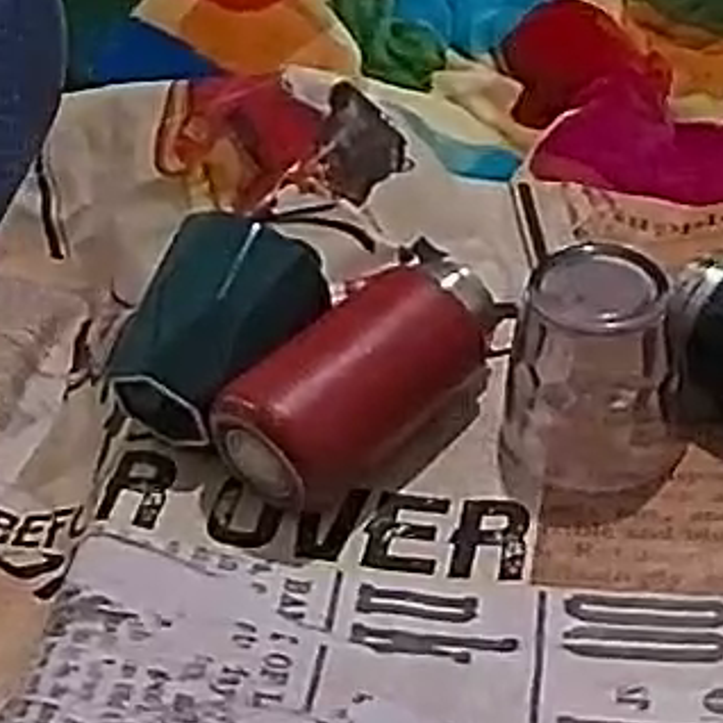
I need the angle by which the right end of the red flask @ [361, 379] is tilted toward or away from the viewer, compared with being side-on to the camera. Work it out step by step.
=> Ends: right [474, 270]; left [245, 484]
Axis, left to right (right, down, forward): x=0.61, y=-0.61, z=0.51
Result: away by 30°
